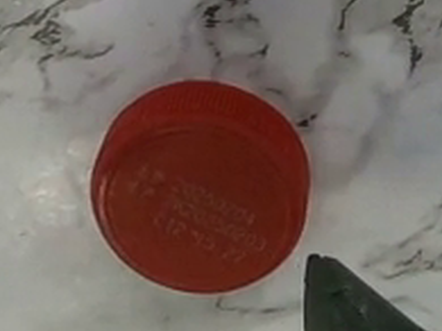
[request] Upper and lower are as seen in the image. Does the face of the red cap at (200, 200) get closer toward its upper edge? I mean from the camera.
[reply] yes
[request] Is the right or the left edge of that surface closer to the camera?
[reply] the right edge
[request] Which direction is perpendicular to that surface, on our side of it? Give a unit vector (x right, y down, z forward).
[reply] [-0.11, 0.49, -0.87]
